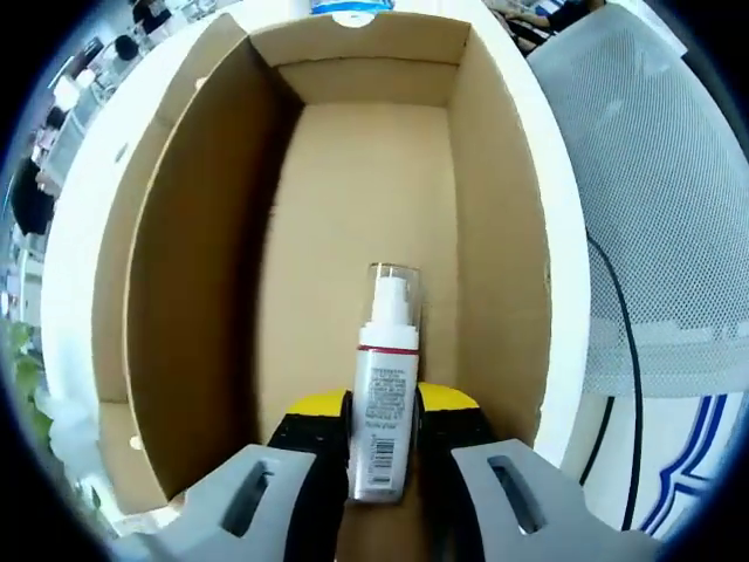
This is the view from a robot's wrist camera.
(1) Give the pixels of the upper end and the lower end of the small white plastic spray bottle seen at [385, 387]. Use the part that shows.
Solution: [395, 266] and [374, 504]
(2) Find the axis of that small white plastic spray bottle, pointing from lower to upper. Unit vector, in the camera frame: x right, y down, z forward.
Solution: x=0.10, y=-0.93, z=0.35
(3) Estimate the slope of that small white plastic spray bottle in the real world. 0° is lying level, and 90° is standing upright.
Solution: 13°
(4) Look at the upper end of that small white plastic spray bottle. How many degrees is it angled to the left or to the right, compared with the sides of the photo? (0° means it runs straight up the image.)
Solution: 5° right
